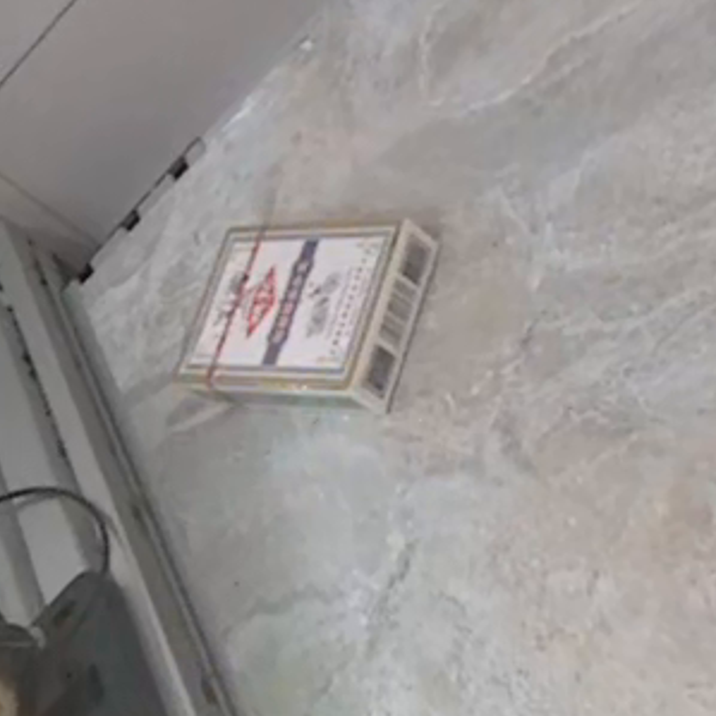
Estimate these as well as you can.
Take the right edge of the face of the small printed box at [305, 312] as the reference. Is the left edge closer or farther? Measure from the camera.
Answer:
farther
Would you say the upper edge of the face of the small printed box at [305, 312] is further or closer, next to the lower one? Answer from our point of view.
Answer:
further
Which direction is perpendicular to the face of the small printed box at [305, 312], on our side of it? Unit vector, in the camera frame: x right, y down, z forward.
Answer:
x=-0.64, y=-0.41, z=-0.65
